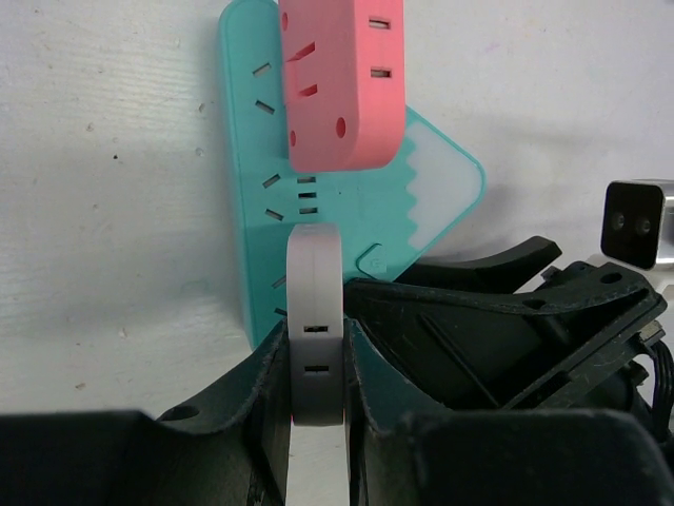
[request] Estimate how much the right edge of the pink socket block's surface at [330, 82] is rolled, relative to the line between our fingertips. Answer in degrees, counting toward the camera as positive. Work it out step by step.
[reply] Normal (right, down, forward): (-0.86, 0.17, -0.49)
Line between the fingertips: (1.00, 0.00, 0.00)
Result: 59
